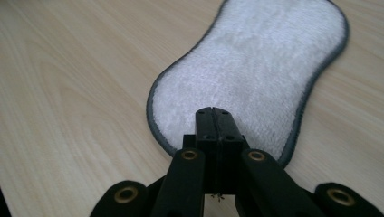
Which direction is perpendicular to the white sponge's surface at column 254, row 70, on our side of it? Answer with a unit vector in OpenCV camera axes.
(-0.09, -0.42, -0.90)
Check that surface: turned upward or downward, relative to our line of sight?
up
